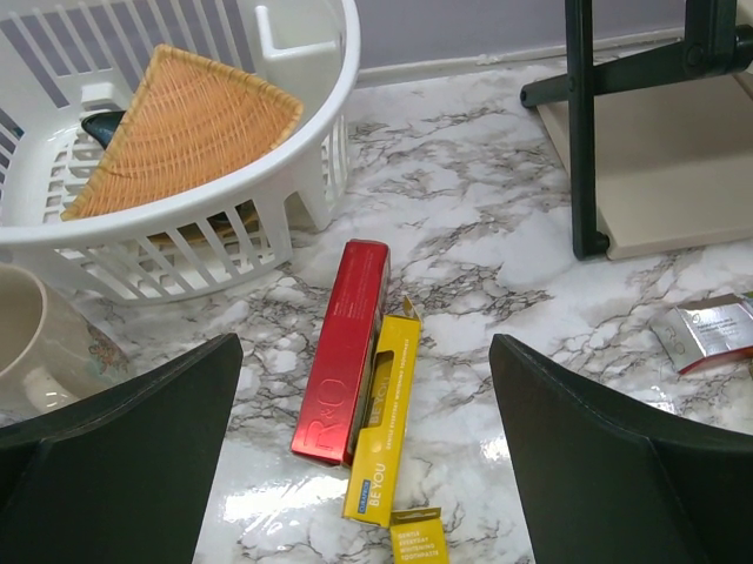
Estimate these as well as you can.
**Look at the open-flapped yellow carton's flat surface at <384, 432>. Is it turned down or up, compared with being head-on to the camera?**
up

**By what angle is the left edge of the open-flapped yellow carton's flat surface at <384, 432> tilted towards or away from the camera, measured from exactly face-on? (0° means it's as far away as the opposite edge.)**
1° away from the camera

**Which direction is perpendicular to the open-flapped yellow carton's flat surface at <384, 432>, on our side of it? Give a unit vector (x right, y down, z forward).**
(-0.03, -0.46, -0.89)

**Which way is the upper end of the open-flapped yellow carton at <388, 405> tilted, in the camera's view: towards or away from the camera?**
away from the camera

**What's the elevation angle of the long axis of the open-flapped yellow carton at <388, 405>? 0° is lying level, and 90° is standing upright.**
1°

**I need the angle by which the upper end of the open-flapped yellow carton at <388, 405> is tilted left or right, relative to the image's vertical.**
11° right

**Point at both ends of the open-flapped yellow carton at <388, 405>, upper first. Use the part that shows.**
<408, 299> and <366, 523>

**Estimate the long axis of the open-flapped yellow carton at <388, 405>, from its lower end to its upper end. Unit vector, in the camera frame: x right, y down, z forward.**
(0.20, -0.87, 0.45)

